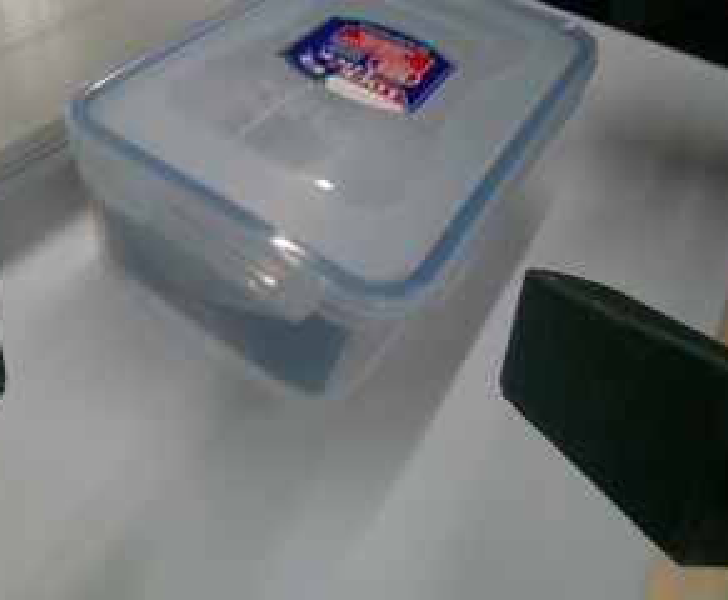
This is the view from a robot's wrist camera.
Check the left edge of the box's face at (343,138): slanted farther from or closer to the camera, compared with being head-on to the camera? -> closer to the camera
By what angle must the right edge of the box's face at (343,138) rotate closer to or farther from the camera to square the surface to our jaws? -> turn it 5 deg closer to the camera
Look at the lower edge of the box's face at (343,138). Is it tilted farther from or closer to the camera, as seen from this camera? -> closer to the camera
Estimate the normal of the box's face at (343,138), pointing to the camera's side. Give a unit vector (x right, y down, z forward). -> [0.30, -0.59, -0.75]
